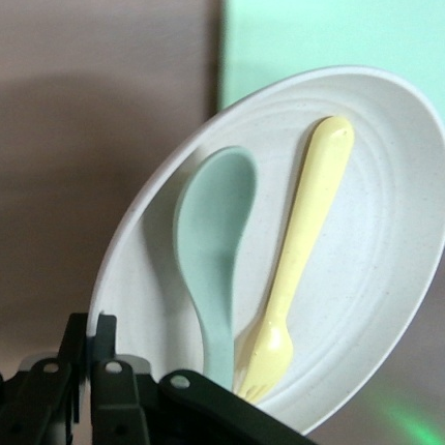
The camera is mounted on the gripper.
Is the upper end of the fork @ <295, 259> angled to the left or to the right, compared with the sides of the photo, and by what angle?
Right by 16 degrees.
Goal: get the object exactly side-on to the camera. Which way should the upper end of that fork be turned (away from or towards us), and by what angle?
Turn it away from us by 15 degrees.
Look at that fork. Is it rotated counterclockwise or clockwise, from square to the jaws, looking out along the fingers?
CW.
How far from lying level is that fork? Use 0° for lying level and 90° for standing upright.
6 degrees.
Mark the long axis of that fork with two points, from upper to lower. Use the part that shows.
<335, 115> and <254, 403>
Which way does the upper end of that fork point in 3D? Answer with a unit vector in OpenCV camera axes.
x=0.23, y=-0.96, z=-0.19
